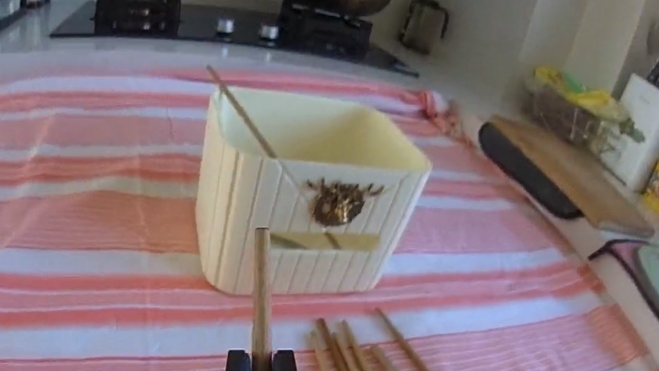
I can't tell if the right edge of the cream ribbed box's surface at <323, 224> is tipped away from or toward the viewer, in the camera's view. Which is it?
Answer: away
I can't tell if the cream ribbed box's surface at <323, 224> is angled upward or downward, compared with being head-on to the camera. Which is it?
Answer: down
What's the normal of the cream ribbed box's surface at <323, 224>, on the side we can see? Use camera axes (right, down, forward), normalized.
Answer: (0.30, 0.56, -0.77)
